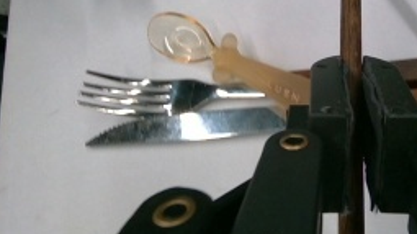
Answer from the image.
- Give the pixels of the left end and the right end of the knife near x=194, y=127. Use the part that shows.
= x=87, y=137 and x=284, y=118
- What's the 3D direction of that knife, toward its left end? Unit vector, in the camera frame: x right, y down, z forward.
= (-0.92, 0.07, 0.38)
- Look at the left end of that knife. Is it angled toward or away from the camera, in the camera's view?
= Away
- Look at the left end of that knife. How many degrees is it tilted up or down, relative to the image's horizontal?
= 5° down
